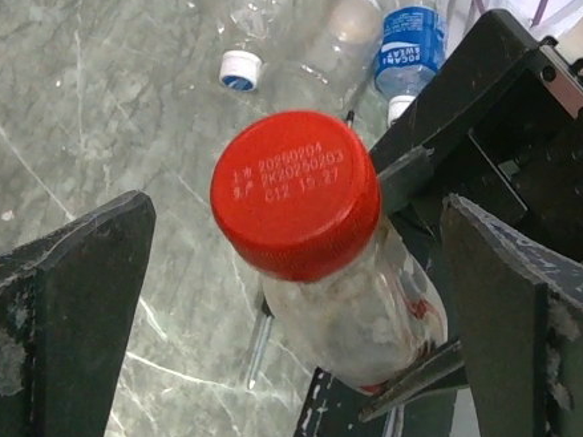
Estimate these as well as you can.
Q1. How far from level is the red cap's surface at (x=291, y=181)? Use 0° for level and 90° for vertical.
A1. 39 degrees

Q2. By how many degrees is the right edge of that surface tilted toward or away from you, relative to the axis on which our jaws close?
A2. toward me by 10 degrees

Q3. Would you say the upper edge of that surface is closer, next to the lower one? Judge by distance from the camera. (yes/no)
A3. no

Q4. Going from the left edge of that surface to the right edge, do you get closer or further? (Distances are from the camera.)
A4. closer

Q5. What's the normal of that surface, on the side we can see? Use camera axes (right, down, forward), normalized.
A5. [-0.22, -0.38, -0.90]

